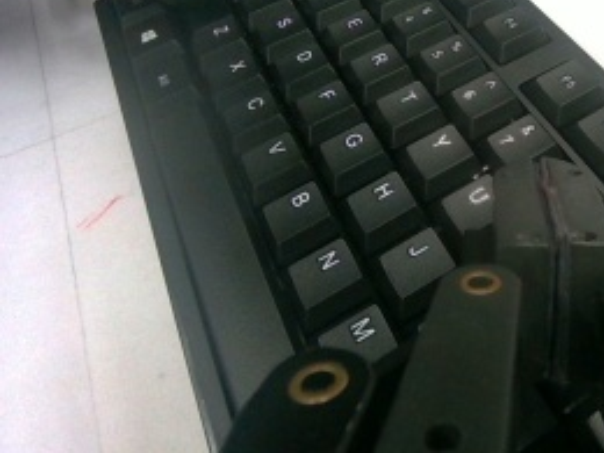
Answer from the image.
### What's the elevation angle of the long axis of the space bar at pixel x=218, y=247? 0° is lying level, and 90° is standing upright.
0 degrees

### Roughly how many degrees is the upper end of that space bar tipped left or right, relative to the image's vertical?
left by 19 degrees

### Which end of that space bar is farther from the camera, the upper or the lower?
upper

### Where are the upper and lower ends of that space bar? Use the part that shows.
x=167, y=95 and x=269, y=396

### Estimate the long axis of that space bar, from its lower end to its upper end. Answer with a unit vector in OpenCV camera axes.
[-0.34, -0.76, 0.56]

